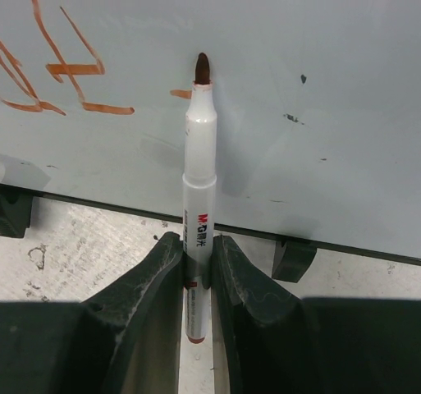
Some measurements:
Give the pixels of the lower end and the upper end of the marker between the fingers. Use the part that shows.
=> (196,342) and (202,53)
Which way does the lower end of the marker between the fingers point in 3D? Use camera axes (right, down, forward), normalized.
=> (-0.04, 0.79, 0.61)
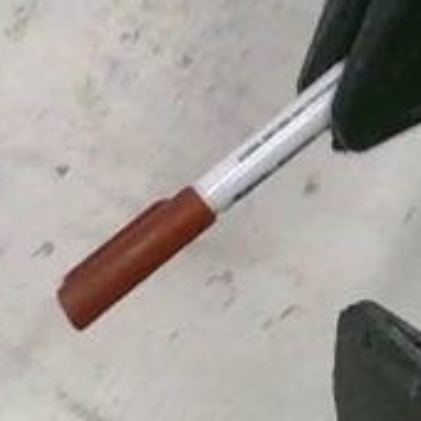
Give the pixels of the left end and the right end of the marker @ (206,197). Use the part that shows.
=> (60,309) and (356,82)
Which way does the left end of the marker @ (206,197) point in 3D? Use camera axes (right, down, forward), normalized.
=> (-0.79, 0.61, -0.06)
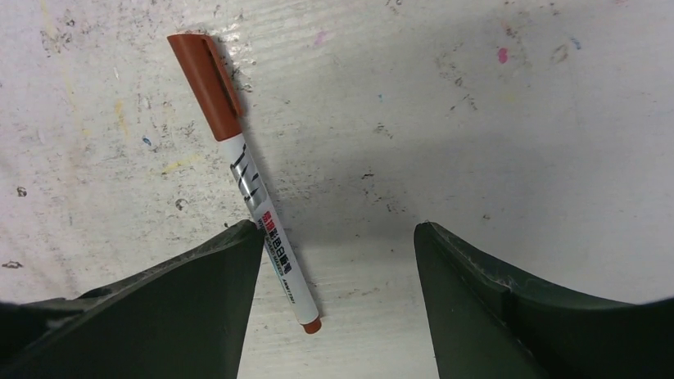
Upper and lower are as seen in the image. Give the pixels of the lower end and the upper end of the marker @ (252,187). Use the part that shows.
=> (314,333) and (188,30)
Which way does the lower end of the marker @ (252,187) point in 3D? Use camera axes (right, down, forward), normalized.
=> (0.31, 0.91, 0.28)
